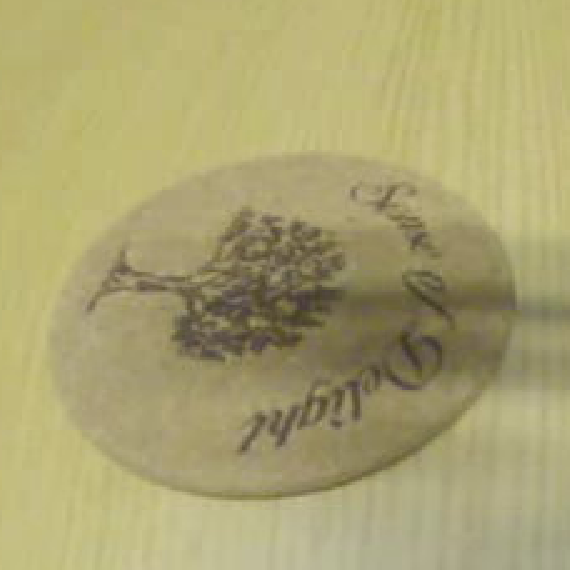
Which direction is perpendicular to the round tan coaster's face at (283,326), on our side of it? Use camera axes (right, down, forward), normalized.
x=-0.13, y=-0.55, z=-0.82
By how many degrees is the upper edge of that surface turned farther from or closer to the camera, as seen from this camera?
farther from the camera by 31°
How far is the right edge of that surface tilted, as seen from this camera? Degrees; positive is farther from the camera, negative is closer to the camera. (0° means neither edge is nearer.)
-9
